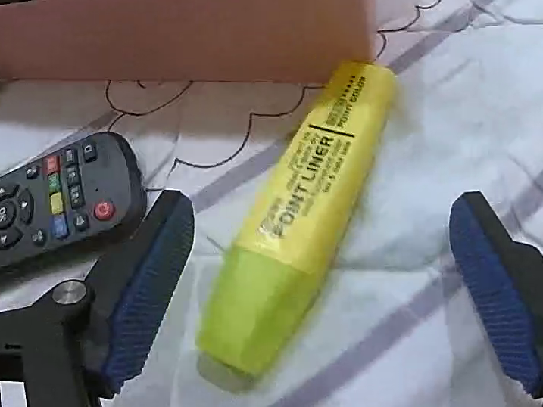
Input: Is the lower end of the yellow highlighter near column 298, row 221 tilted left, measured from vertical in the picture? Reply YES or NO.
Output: YES
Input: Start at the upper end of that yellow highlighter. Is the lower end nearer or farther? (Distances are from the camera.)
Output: Nearer.
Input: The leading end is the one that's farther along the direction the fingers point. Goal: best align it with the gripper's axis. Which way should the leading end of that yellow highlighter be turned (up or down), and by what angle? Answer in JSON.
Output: {"turn": "down", "degrees": 38}
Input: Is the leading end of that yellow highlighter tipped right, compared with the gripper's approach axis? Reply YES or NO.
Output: YES
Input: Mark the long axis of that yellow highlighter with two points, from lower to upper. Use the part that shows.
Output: column 221, row 377 and column 373, row 61
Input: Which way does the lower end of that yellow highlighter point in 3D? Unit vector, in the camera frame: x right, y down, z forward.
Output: x=-0.43, y=0.85, z=-0.31
